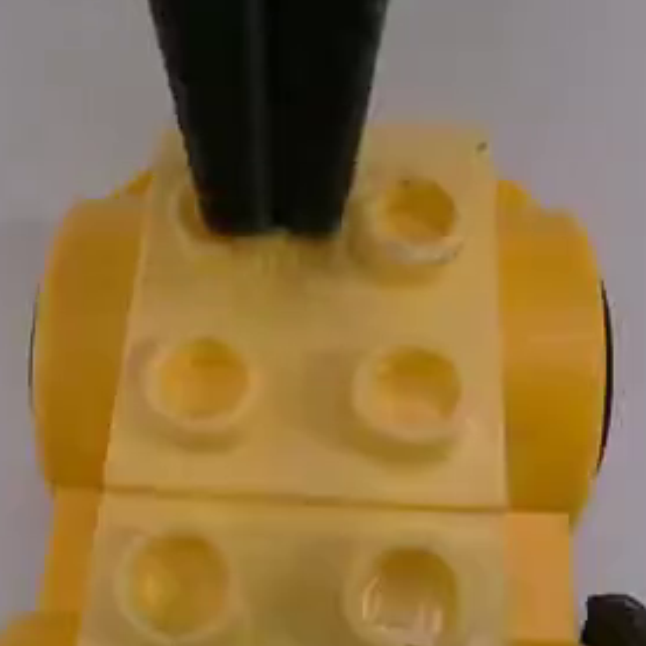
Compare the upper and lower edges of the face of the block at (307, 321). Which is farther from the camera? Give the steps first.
Normal (right, down, forward): x=-0.02, y=-0.39, z=-0.92
Result: Upper
